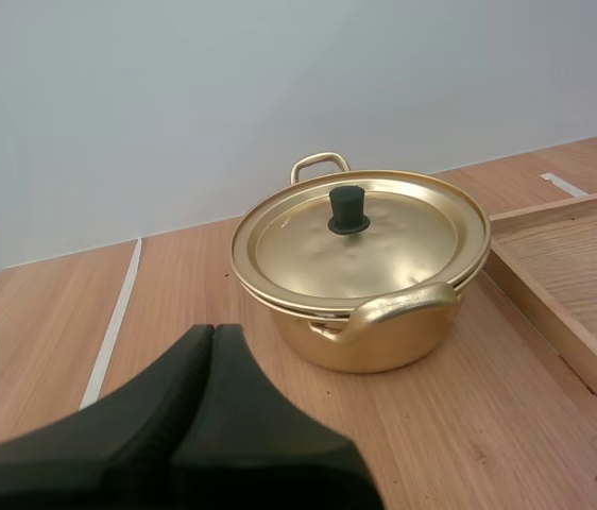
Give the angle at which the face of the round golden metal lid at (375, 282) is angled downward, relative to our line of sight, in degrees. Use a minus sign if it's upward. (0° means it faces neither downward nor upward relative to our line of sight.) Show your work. Normal (right, down, forward): x=-0.17, y=-0.81, z=-0.56
Result: -51
